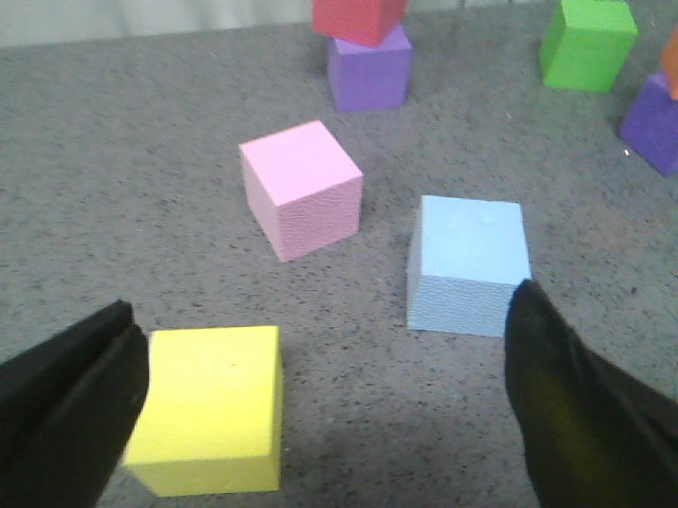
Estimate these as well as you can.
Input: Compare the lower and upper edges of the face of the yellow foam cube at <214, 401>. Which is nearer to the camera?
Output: Lower
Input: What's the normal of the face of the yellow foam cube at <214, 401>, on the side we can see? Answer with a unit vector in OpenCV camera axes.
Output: [0.01, -0.59, -0.81]
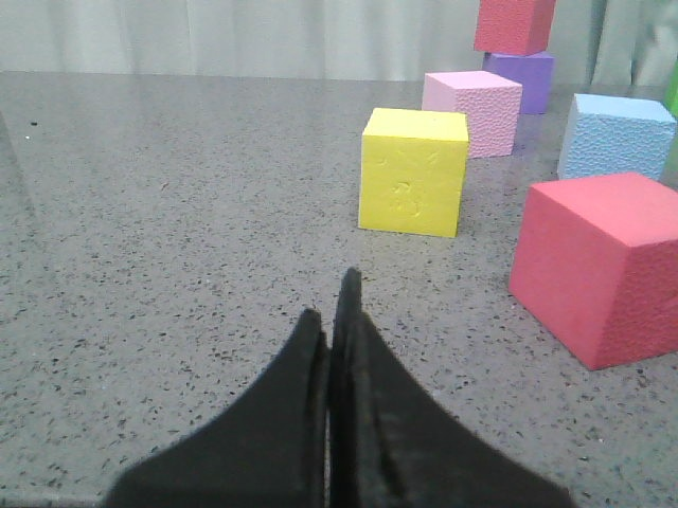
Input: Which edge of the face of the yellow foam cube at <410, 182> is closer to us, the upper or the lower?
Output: Upper
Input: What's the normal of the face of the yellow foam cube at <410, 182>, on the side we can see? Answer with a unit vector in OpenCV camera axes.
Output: [-0.18, 0.49, -0.85]
